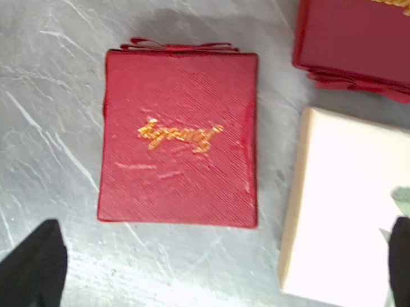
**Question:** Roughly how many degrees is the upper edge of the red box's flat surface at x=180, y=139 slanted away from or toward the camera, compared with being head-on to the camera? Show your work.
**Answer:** Normal (right, down, forward): x=-0.07, y=0.17, z=-0.98
Result: Toward by 8°.

